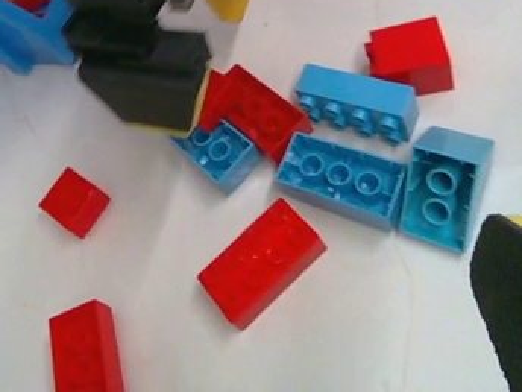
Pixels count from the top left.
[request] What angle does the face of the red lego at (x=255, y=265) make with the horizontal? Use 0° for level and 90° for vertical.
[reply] 2°
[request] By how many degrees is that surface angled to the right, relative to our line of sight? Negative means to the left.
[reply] -16
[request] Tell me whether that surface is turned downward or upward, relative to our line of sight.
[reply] upward
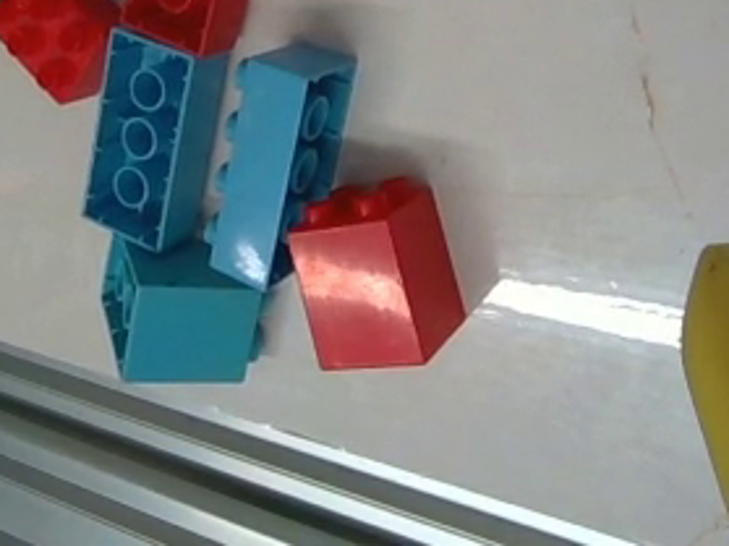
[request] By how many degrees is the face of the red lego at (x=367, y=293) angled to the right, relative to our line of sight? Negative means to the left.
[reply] -25
